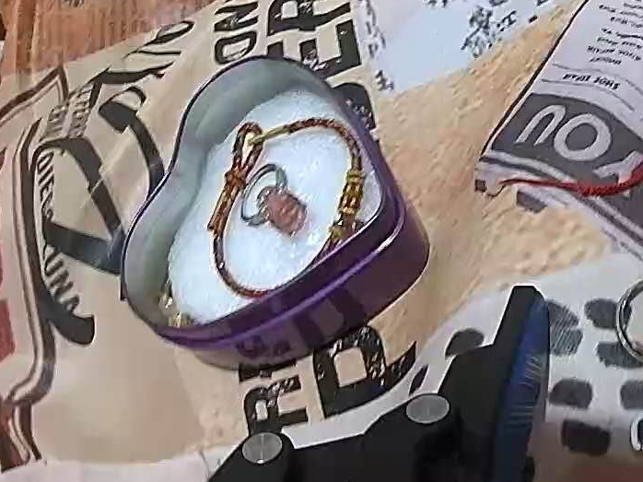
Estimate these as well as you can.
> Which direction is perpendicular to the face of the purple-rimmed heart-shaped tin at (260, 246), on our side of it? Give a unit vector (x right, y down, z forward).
x=-0.44, y=-0.39, z=-0.81
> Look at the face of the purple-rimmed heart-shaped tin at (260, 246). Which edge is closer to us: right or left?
right
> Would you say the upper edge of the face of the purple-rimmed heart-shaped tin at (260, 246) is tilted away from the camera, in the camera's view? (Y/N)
Y
